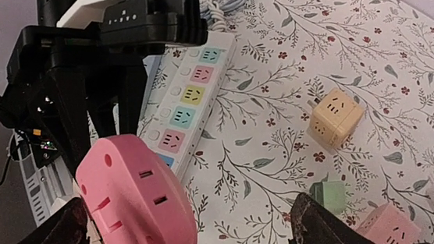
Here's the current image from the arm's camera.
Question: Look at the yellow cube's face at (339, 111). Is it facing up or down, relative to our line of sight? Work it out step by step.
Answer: Normal (right, down, forward): (-0.18, -0.44, -0.88)
Result: up

